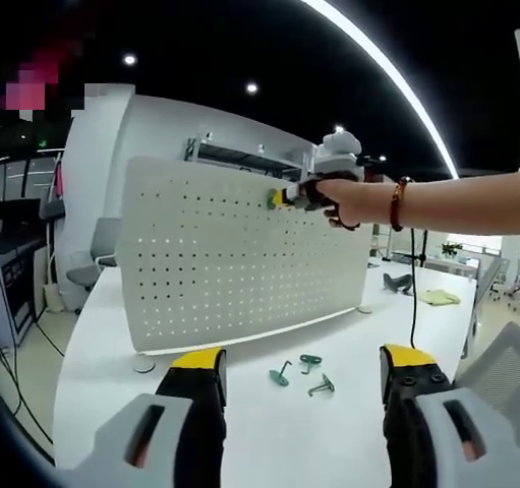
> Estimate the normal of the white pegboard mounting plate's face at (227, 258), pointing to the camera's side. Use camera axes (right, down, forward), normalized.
x=0.49, y=0.15, z=-0.86
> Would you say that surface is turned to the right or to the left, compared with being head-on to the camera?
To the right.
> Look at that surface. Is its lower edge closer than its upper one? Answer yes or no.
No.
